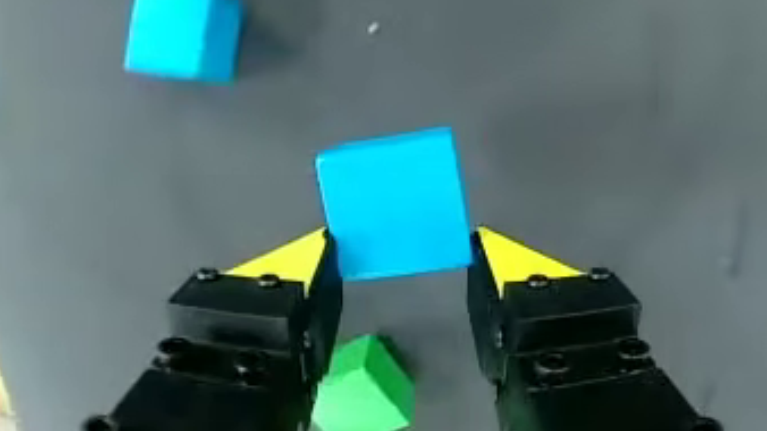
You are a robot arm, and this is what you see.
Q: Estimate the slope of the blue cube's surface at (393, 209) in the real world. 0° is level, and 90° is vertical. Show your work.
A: Normal (right, down, forward): [-0.09, 0.22, -0.97]
Up: [-0.08, 0.22, -0.97]
Result: 1°.
